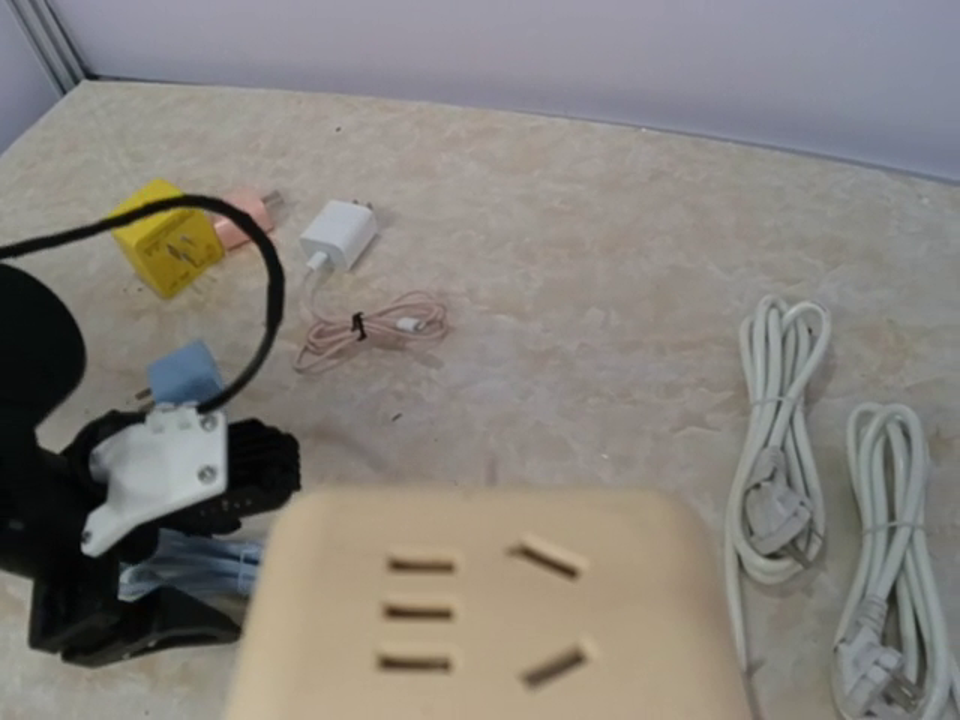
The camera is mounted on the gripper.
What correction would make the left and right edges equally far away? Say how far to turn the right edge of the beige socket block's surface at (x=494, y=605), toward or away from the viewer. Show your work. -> Normal (right, down, forward): [-0.01, -0.79, -0.61]
Result: 0°
